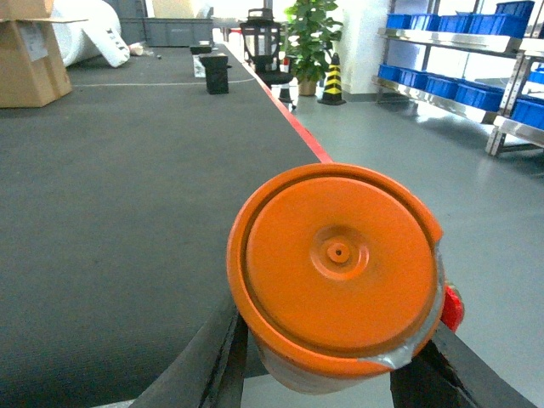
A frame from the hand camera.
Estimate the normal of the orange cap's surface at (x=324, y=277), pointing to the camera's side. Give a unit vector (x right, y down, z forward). [-0.06, -0.18, -0.98]
